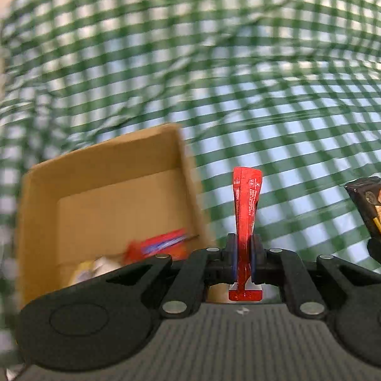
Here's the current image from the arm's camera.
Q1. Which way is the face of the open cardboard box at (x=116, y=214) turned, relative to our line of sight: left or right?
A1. Left.

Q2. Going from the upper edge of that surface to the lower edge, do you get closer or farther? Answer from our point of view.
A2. Closer.

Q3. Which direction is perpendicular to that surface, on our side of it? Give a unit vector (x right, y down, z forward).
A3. (-0.14, -0.48, -0.87)

